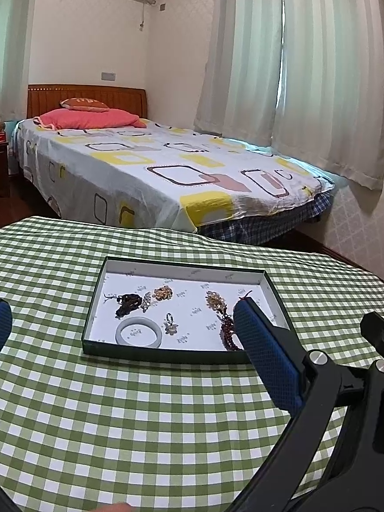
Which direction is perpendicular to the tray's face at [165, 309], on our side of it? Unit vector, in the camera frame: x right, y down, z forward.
x=0.19, y=-0.83, z=-0.52
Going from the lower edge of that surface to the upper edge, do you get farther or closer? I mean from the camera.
Farther
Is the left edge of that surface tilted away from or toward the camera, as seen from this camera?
Toward
